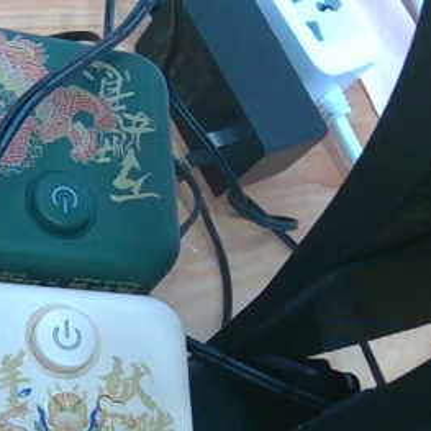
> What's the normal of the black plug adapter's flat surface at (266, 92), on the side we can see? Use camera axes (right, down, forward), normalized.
(0.57, -0.47, -0.68)
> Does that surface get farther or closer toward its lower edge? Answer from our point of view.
closer
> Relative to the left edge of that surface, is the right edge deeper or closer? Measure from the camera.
deeper
